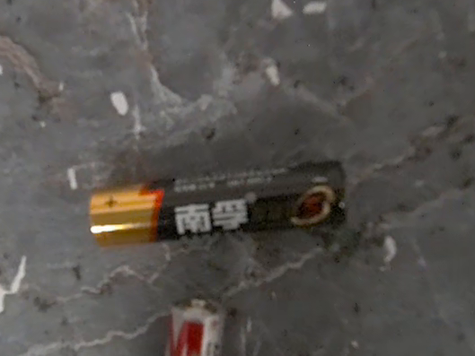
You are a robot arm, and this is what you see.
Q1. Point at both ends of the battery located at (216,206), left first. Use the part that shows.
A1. (89,220) and (346,191)

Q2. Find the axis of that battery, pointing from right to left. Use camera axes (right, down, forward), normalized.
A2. [-0.99, 0.11, 0.05]

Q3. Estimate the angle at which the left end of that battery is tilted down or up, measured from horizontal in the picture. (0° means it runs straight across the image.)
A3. 6 deg down

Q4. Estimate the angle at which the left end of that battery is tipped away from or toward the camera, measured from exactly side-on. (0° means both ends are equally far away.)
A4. 5 deg away from the camera

